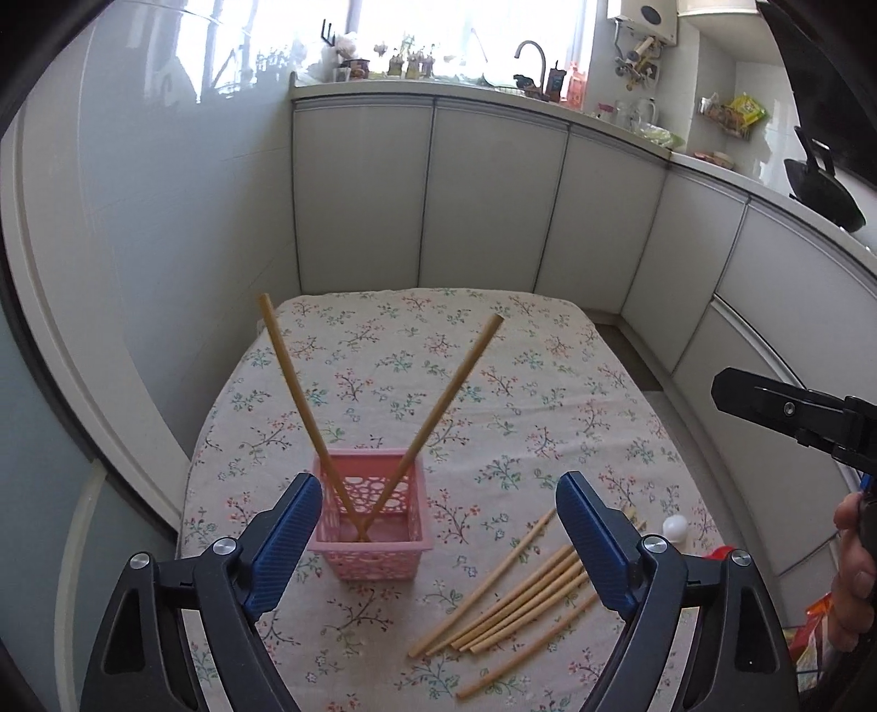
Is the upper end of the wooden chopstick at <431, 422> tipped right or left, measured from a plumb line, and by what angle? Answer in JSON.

{"direction": "right", "degrees": 28}

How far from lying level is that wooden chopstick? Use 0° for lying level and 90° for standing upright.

51°

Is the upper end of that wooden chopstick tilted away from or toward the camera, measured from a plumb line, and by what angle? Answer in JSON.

{"direction": "away", "degrees": 31}

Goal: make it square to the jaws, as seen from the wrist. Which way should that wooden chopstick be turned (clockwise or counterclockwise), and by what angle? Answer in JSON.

{"turn": "counterclockwise", "degrees": 31}

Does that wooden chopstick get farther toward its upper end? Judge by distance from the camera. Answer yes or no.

no

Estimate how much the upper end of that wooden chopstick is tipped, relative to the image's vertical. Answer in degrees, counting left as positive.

-32

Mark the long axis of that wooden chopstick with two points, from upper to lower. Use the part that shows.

<499, 315> and <363, 529>

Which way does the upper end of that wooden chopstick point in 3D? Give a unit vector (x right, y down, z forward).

(0.52, -0.85, -0.10)

